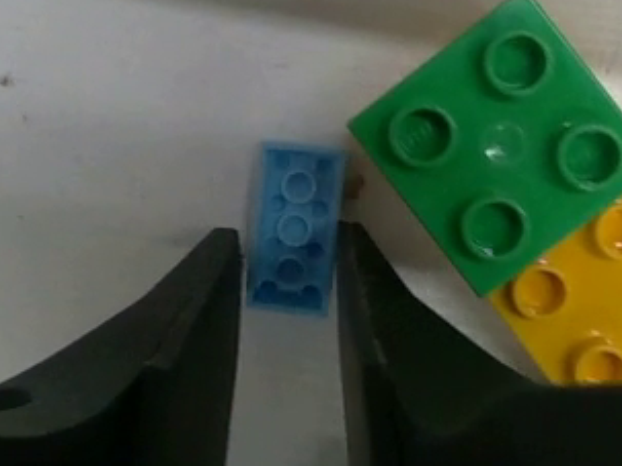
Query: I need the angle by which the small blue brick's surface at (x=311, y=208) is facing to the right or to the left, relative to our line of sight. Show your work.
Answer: Normal (right, down, forward): x=-0.08, y=0.10, z=-0.99
Result: 5 degrees left
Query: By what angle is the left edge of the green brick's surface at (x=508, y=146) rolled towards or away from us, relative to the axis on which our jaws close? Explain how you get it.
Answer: Normal (right, down, forward): x=-0.11, y=0.13, z=-0.98
Line between the fingertips: x=1.00, y=-0.01, z=-0.01
Result: 6 degrees away
